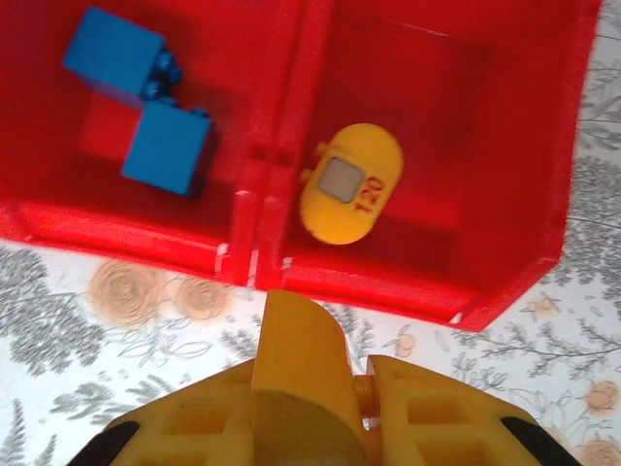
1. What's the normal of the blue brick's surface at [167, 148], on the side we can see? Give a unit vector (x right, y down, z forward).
(0.07, -0.03, -1.00)
